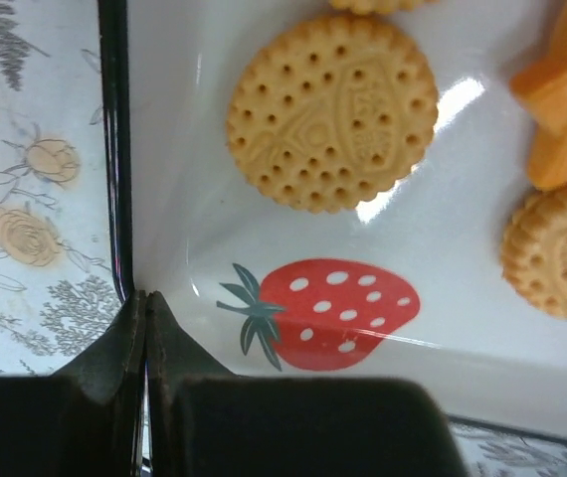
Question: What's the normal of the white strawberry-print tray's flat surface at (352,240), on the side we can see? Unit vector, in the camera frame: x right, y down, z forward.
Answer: (0.02, 0.58, -0.82)

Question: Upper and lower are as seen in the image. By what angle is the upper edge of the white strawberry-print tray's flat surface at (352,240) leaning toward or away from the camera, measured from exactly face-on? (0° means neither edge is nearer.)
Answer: 36 deg toward.

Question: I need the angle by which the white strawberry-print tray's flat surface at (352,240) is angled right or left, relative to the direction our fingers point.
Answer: 13 deg left.

